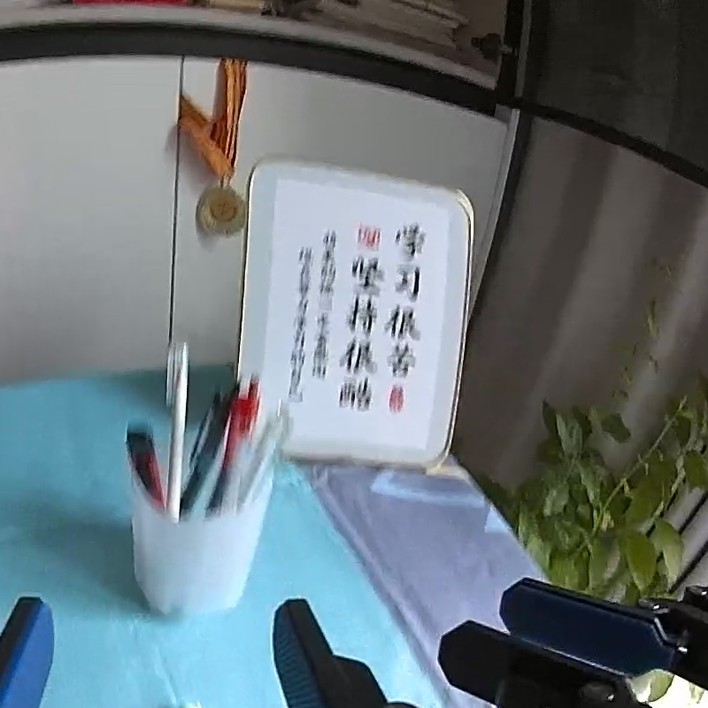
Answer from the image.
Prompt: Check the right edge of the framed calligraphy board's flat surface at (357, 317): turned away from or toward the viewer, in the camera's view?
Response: away

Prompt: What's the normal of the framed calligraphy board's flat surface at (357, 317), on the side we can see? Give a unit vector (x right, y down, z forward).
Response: [0.28, 0.07, -0.96]

